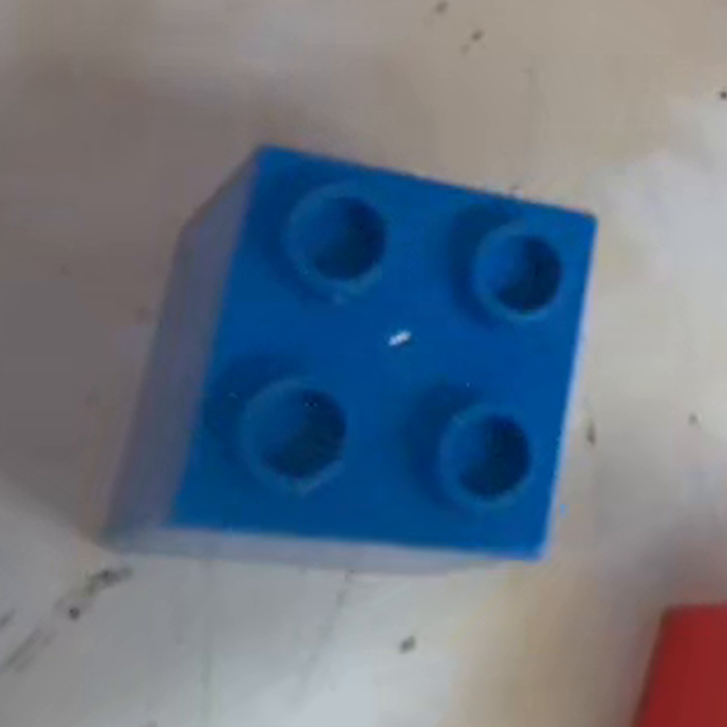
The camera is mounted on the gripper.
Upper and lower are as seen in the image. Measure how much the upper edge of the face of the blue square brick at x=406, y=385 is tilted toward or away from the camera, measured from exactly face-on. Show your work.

Normal (right, down, forward): [0.19, -0.14, -0.97]
Result: 8 degrees away from the camera

